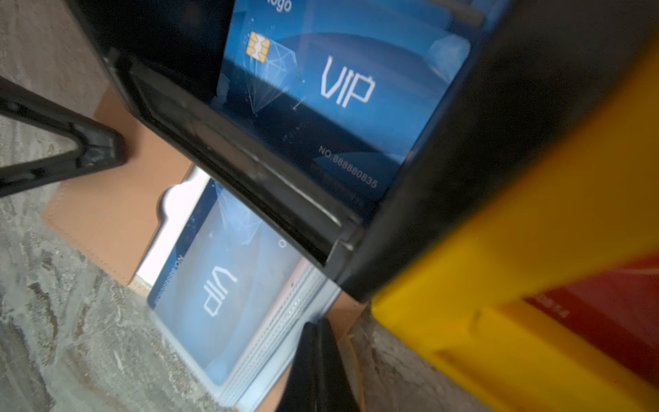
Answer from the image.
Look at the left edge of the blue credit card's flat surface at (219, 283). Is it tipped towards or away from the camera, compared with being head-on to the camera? Away from the camera.
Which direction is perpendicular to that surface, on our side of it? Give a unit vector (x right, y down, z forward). x=-0.20, y=0.00, z=-0.98
